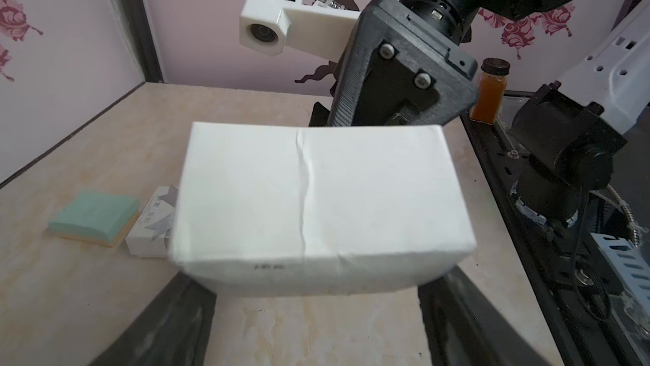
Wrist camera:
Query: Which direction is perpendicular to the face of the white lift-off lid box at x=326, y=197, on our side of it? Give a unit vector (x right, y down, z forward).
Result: (0.09, -0.39, -0.92)
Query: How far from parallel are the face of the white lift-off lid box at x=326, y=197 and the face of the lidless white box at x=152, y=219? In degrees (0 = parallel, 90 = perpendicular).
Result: 23°
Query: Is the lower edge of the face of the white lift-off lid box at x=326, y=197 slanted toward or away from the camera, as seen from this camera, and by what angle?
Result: 21° toward
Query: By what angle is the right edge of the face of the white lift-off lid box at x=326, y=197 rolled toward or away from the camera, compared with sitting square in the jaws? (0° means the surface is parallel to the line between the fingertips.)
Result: 4° away
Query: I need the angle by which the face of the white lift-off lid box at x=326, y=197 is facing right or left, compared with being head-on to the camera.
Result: 6° right
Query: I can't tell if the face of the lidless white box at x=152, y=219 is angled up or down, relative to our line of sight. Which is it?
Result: Up
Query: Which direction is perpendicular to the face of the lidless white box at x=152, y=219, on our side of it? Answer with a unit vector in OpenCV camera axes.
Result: (0.01, -0.71, -0.70)
